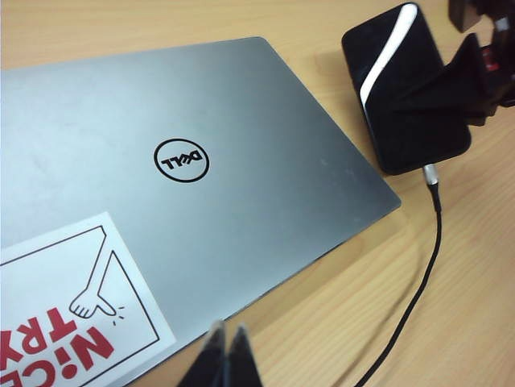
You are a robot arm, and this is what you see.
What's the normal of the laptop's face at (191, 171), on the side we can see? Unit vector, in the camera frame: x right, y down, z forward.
(0.33, -0.53, -0.78)

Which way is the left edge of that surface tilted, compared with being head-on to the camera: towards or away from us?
towards

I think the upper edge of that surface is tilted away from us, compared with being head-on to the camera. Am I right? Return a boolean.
true

